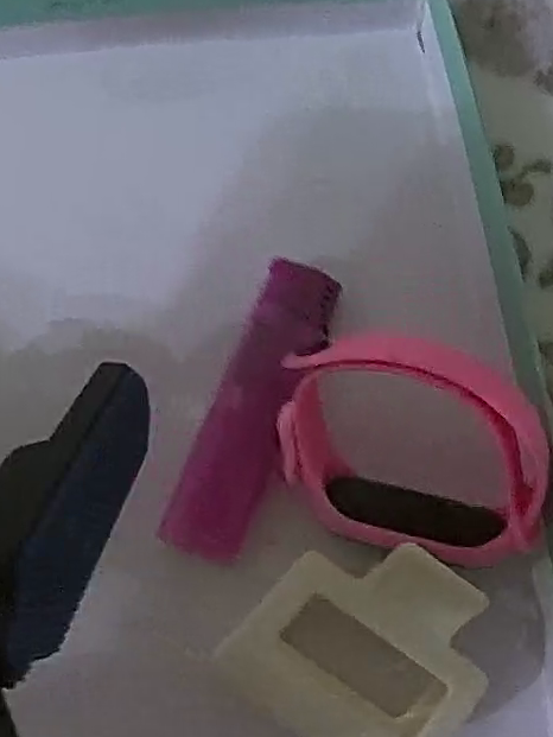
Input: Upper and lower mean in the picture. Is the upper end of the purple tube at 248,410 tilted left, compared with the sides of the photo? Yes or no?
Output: no
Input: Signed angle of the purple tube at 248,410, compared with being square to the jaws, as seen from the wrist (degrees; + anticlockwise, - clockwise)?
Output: -25
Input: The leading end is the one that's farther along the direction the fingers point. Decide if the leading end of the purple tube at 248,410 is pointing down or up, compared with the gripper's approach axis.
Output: up
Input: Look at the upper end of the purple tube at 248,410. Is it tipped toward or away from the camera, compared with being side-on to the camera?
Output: away from the camera
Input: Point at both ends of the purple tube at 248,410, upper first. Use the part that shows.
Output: 306,264 and 192,554
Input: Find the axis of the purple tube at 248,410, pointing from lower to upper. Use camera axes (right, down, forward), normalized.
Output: x=0.35, y=-0.91, z=0.23
